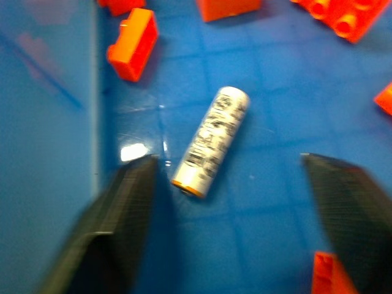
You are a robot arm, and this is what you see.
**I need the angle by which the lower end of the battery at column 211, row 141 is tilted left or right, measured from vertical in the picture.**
Left by 26 deg

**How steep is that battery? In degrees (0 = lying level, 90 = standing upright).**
2 deg

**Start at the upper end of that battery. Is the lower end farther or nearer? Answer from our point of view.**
Nearer

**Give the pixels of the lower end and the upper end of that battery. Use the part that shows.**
column 186, row 193 and column 237, row 88

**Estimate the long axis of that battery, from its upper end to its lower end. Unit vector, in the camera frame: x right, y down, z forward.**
x=-0.43, y=0.86, z=-0.27

